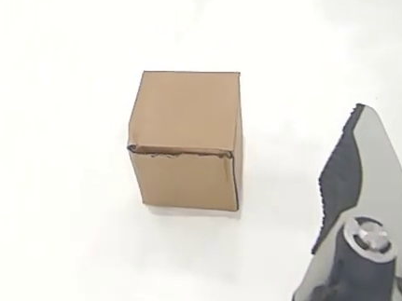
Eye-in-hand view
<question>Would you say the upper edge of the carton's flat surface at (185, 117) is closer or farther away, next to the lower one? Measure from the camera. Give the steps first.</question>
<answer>Normal (right, down, forward): x=-0.11, y=-0.51, z=-0.85
Result: Farther away</answer>
